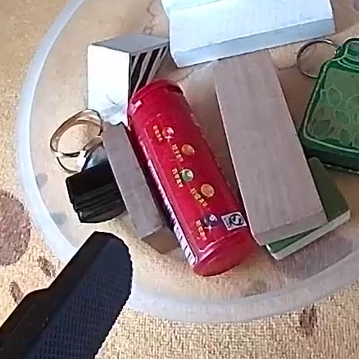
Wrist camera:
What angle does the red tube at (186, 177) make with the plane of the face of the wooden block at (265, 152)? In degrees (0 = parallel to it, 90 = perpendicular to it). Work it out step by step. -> Ends: lower (231, 268); upper (145, 85)
Axis, upper to lower (right, down, forward): x=0.37, y=0.81, z=-0.45
Other normal: x=-0.40, y=-0.43, z=-0.81
Result: 8°
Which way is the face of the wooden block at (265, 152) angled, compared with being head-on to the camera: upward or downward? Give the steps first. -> Normal (right, down, forward): x=-0.40, y=-0.43, z=-0.81
Result: up
